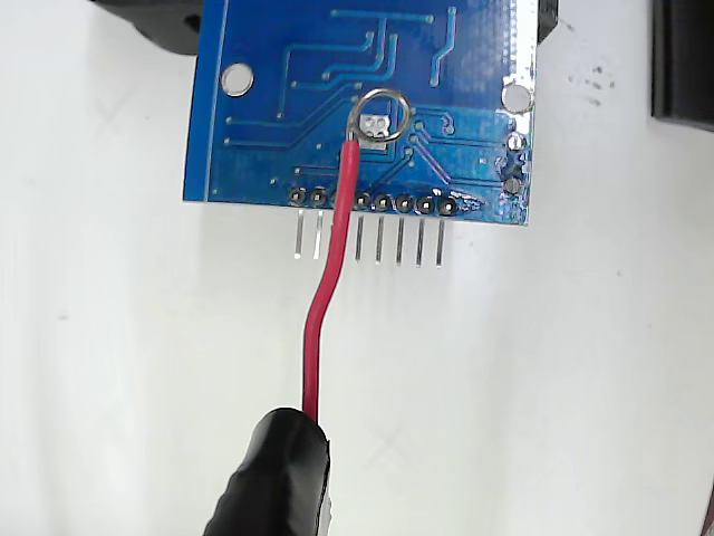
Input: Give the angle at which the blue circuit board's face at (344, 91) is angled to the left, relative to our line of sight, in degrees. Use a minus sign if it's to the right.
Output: 2
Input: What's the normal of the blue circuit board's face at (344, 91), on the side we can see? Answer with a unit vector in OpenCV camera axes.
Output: x=-0.02, y=0.08, z=-1.00
